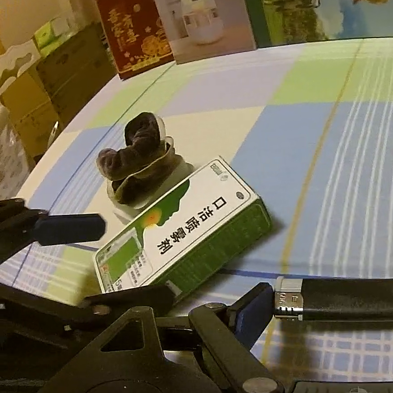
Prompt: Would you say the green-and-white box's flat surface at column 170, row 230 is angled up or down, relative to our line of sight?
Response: Up

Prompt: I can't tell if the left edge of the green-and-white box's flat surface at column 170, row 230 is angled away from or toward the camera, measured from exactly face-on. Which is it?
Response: Away

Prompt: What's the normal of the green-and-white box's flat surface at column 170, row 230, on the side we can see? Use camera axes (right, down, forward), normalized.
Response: [-0.43, -0.63, -0.65]

